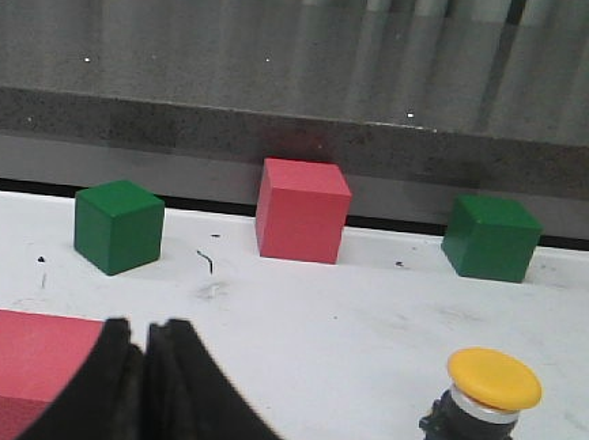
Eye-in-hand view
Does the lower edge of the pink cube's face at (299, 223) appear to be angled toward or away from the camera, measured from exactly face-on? away
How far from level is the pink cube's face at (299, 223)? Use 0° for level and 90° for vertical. 89 degrees
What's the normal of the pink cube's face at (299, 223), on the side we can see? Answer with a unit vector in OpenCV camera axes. (0.10, 0.46, -0.88)
